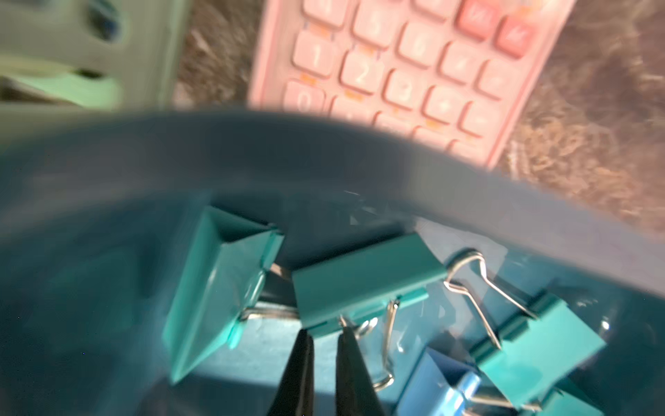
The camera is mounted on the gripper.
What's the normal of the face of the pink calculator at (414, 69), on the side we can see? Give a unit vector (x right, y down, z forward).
[0.19, 0.32, -0.93]
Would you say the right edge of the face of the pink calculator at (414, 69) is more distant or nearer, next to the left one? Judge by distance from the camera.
More distant
